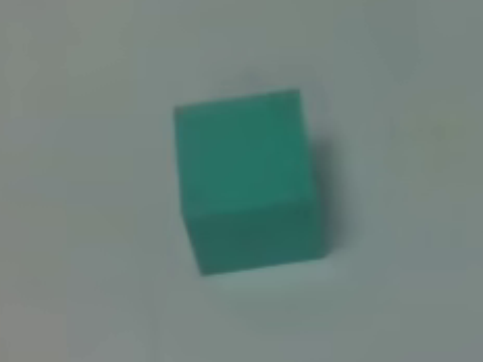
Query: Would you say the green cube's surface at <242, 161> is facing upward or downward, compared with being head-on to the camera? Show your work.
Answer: Normal (right, down, forward): x=-0.10, y=-0.54, z=-0.84
Result: Upward.
